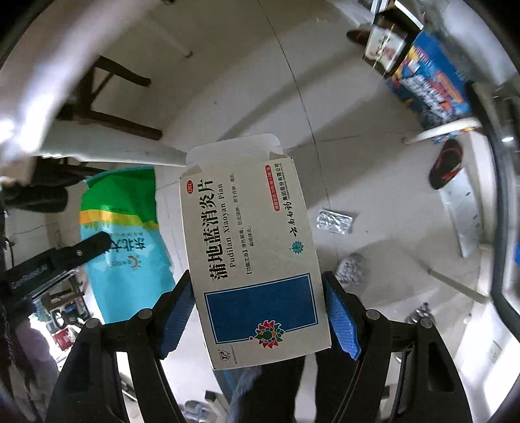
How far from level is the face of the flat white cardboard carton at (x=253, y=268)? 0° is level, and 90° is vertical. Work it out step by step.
Normal (right, down, forward): (0.01, -0.22, -0.98)
Up: (-0.23, 0.06, -0.97)
Result: 22°.
